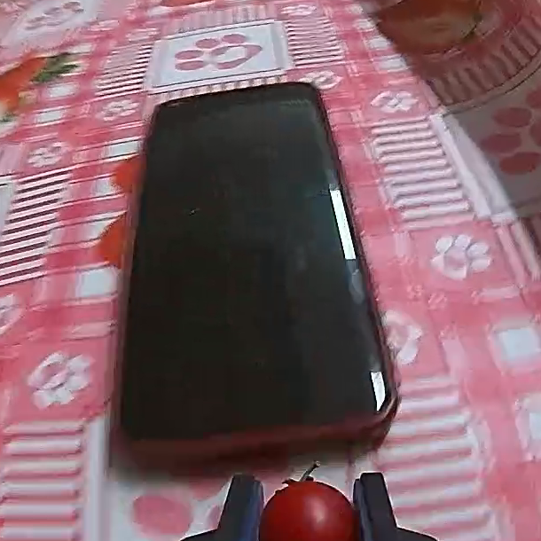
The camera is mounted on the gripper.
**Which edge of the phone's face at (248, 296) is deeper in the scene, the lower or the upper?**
Upper

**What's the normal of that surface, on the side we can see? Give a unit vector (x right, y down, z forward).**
(-0.09, -0.65, -0.75)

